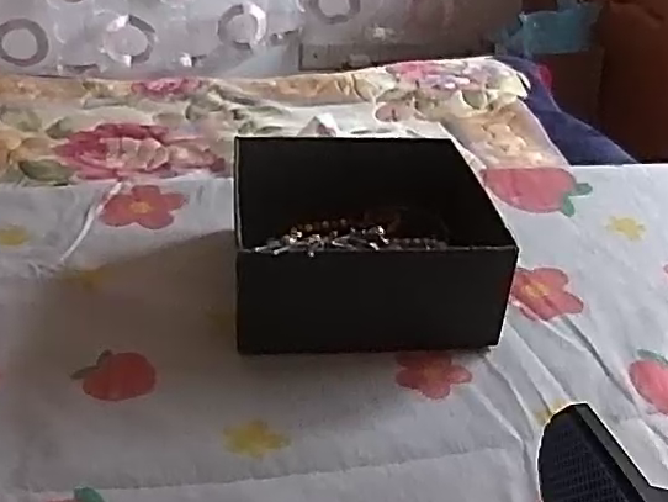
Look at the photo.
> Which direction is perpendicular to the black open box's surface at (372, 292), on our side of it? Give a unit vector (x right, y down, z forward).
x=0.12, y=0.53, z=-0.84
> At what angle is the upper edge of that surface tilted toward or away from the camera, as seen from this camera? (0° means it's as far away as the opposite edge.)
Toward the camera by 36 degrees.
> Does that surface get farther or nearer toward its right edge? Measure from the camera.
Farther.
